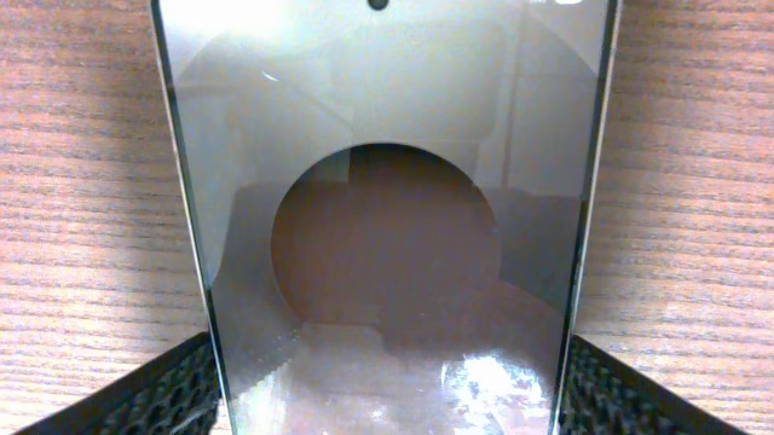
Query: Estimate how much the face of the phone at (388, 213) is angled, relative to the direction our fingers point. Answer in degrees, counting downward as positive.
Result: -7
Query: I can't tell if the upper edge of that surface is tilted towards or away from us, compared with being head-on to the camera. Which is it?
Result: Towards us
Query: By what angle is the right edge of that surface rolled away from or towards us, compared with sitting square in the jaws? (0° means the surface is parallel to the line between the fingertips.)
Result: Towards us by 2°
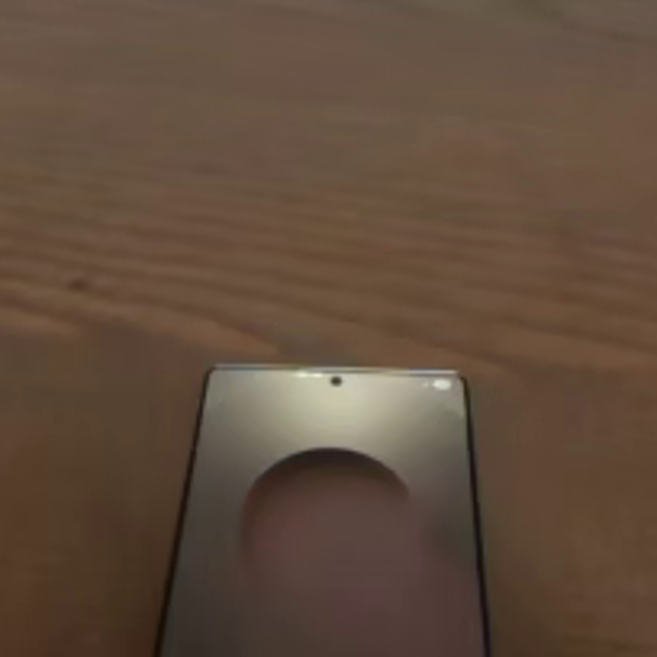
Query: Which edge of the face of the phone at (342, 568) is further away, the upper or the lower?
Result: The upper edge
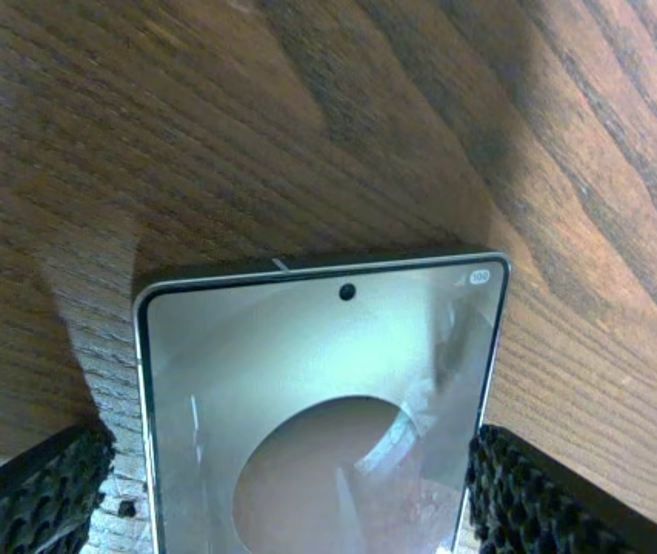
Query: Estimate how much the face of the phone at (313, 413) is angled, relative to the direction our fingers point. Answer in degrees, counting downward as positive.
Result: -4
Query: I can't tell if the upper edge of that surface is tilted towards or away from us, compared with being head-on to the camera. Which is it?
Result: Towards us
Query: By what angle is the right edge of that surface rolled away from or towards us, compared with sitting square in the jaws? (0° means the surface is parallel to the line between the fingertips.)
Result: Away from us by 19°
